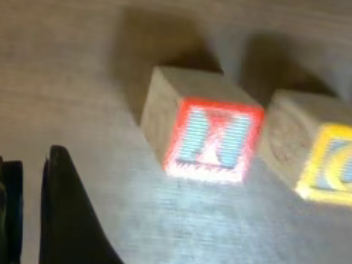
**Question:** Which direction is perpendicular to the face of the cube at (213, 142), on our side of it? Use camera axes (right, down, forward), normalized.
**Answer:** (0.29, 0.45, -0.84)

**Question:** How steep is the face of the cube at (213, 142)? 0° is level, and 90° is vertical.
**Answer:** 2°

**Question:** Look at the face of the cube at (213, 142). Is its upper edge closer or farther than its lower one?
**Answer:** Closer

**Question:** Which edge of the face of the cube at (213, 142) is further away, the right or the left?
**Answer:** The right edge

